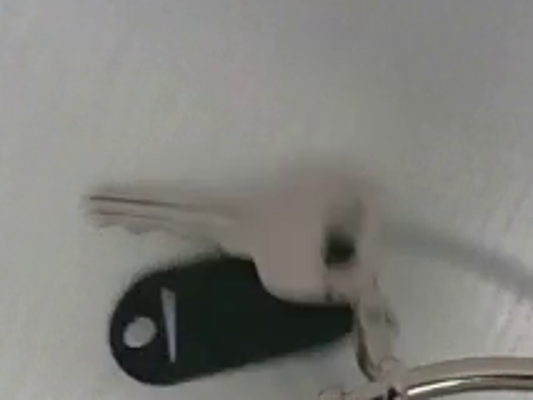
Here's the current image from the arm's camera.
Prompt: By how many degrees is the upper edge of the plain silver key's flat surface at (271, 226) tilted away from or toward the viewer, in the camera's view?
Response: 1 deg toward the viewer.

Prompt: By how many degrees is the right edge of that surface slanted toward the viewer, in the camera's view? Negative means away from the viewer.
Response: 6

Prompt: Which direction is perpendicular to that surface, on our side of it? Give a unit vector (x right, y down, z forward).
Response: [-0.11, 0.00, -0.99]

